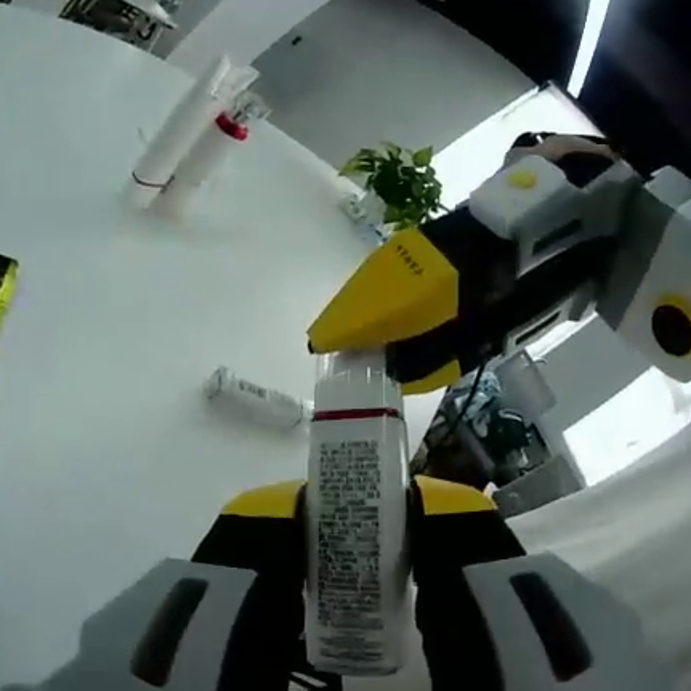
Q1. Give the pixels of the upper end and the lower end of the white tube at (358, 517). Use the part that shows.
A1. (349, 353) and (367, 675)

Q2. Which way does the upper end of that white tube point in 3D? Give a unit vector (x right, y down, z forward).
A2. [-0.04, -0.90, 0.43]

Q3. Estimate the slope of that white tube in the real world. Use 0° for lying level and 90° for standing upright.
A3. 16°.

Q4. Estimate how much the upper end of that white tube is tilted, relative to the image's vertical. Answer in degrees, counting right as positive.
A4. -3

